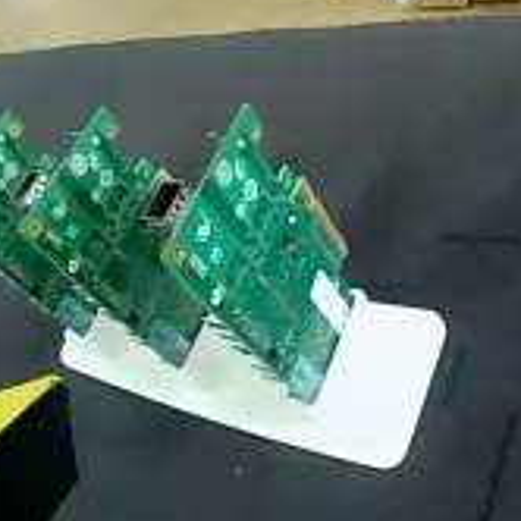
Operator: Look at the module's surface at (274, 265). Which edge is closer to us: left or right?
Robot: the left edge
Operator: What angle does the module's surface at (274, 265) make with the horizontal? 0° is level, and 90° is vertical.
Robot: 87°
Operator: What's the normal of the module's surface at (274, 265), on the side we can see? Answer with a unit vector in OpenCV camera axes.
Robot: (0.83, 0.13, -0.54)
